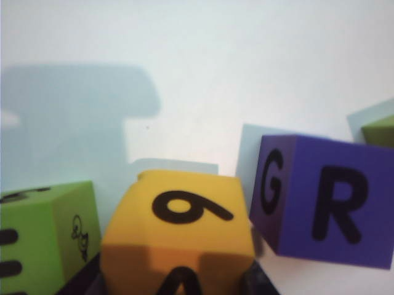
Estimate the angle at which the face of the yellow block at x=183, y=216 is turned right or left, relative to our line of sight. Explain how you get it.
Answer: Normal (right, down, forward): x=0.13, y=-0.91, z=-0.39
Result: Right by 10°
